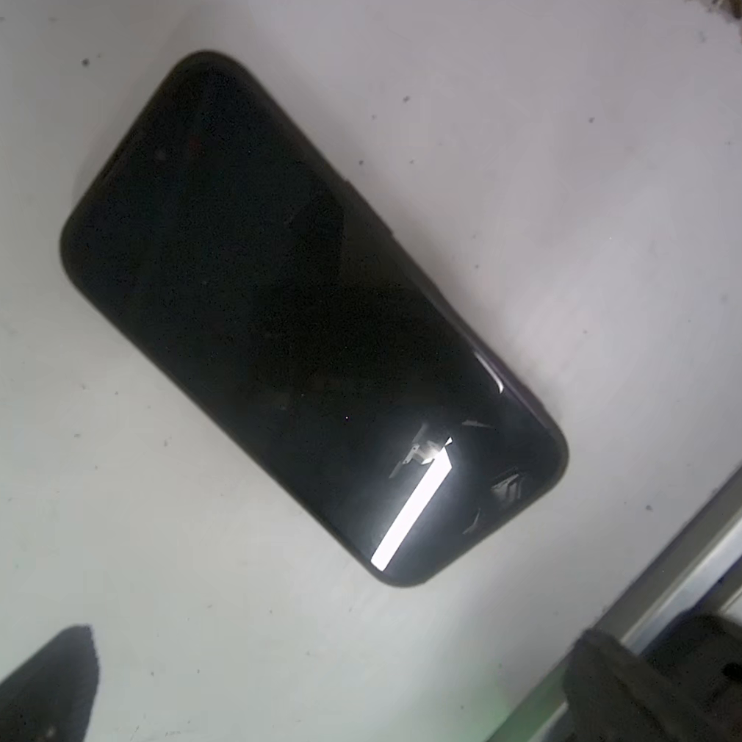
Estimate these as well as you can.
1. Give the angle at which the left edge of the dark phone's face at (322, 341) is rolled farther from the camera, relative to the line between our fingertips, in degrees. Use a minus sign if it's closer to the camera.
6
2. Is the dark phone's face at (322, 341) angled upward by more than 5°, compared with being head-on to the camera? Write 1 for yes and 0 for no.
0
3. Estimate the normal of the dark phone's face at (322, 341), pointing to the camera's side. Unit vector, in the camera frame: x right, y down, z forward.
[0.00, 0.33, -0.94]
